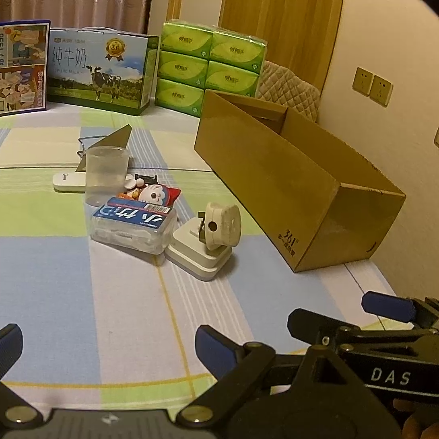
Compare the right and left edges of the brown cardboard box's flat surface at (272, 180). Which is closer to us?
the right edge
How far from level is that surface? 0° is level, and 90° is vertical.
87 deg
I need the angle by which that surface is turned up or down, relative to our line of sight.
0 deg
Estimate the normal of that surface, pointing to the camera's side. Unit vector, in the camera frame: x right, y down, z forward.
(-0.86, 0.06, -0.51)
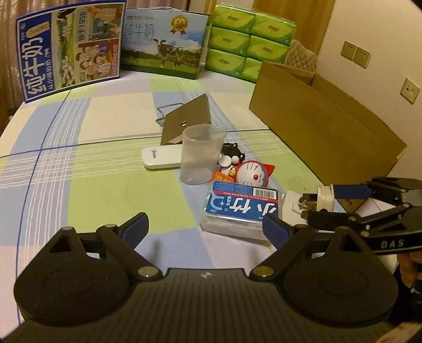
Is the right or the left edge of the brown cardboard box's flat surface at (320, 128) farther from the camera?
the left edge
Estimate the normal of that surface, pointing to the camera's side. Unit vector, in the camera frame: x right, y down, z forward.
(-0.89, 0.21, -0.40)
